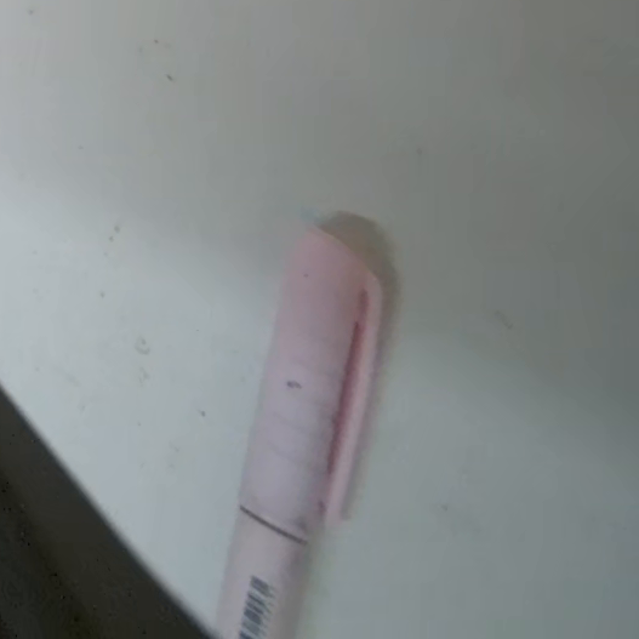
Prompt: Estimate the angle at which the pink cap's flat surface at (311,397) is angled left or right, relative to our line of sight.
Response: 0 deg.

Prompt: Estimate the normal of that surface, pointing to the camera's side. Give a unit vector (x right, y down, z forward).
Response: x=0.01, y=-0.04, z=-1.00

